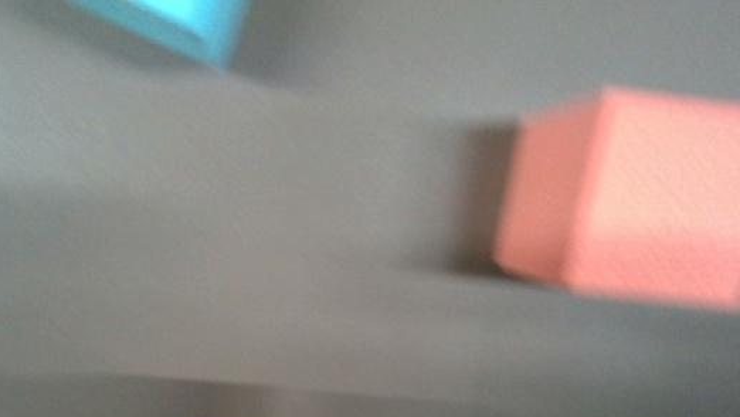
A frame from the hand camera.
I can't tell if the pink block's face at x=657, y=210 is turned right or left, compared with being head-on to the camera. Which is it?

Right.

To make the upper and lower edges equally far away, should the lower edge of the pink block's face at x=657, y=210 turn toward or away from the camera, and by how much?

Turn it 3 degrees toward the camera.

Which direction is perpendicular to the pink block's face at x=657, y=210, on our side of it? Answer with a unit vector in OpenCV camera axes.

(0.13, 0.01, -0.99)

